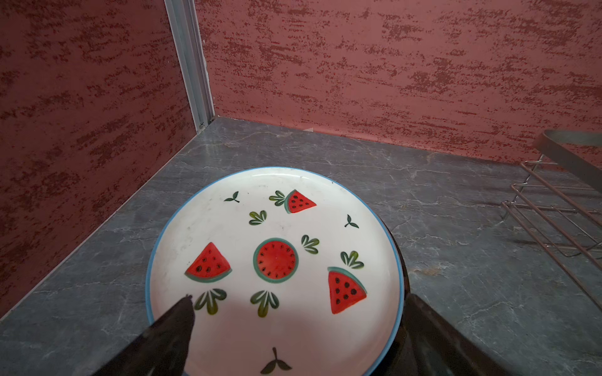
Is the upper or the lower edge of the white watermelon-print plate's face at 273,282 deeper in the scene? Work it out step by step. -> Normal (right, down, forward): [0.12, -0.76, -0.64]
Result: The upper edge.
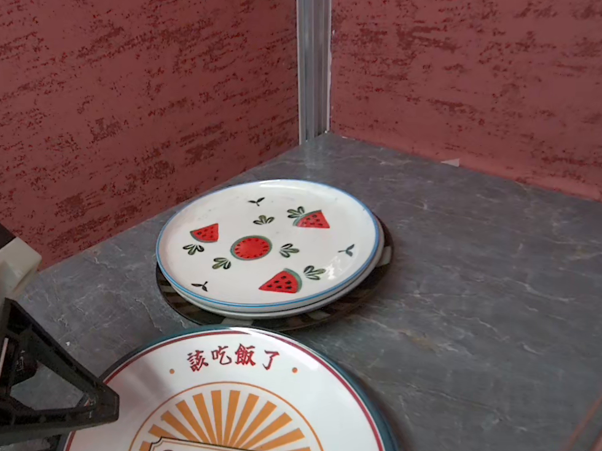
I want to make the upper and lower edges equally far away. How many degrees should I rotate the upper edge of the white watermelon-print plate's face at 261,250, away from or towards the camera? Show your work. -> Normal (right, down, forward): [0.00, -0.85, -0.52]
Result: Turn it towards the camera by 56 deg.
